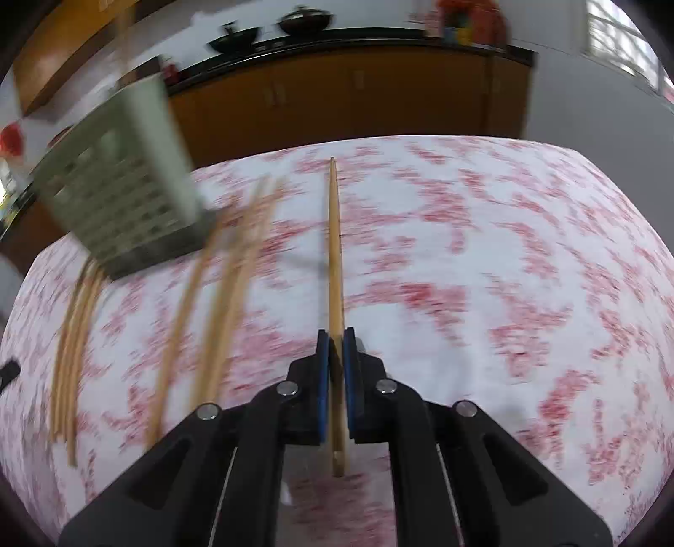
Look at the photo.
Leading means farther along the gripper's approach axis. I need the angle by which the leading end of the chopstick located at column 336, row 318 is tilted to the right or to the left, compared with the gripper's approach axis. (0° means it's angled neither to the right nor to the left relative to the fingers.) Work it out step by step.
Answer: Ends: upper column 332, row 157; lower column 340, row 476
Axis, lower to upper (right, down, forward): [-0.02, -0.76, 0.65]
Fingers: [-0.01, -0.25, 0.97]
Result: To the left by 1°
